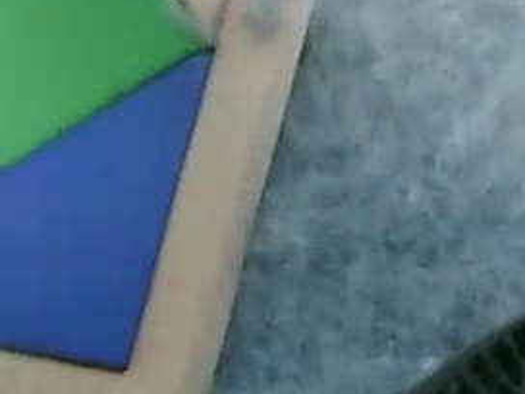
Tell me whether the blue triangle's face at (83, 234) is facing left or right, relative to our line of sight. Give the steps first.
Normal (right, down, forward): (-0.34, -0.11, -0.94)
Result: Left.
